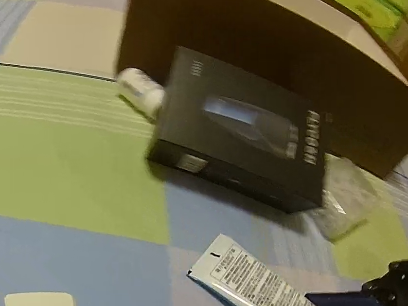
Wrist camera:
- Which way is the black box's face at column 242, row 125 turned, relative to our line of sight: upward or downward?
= up
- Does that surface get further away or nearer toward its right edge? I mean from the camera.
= further away
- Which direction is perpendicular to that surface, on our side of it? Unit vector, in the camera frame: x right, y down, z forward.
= x=0.30, y=-0.32, z=-0.90
